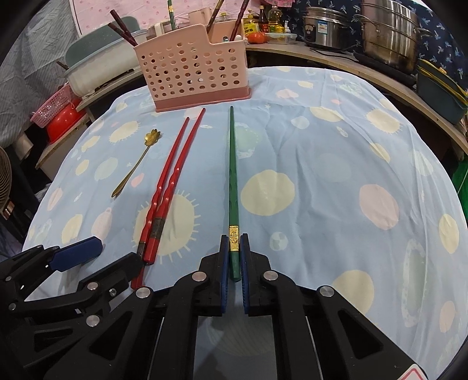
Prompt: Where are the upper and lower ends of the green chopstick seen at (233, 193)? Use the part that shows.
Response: (231, 106) and (235, 281)

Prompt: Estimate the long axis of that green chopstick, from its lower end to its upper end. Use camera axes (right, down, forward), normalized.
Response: [-0.02, -0.76, 0.65]

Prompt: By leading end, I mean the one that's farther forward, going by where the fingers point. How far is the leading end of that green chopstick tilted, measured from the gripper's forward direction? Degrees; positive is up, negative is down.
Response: 37

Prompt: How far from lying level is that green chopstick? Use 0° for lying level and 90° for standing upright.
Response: 1°.

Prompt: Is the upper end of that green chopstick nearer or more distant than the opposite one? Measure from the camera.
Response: More distant.

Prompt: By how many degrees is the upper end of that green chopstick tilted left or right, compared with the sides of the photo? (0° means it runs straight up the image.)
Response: Left by 1°.

